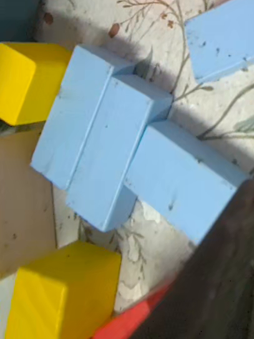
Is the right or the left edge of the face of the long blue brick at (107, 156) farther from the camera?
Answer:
the left edge
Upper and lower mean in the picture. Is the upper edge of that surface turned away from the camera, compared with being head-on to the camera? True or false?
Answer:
false
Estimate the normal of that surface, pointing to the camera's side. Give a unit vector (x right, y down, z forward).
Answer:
(-0.68, 0.16, -0.72)
